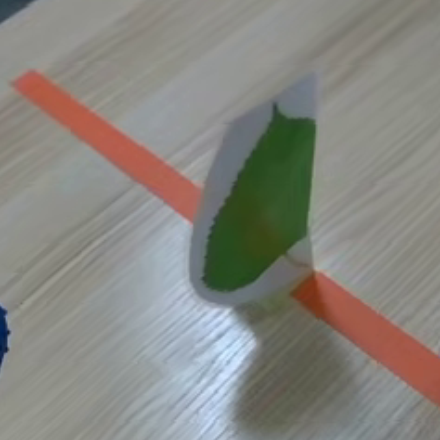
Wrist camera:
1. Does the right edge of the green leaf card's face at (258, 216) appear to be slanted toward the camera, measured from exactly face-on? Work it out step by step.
Normal (right, down, forward): [0.57, 0.63, -0.52]
Result: No.
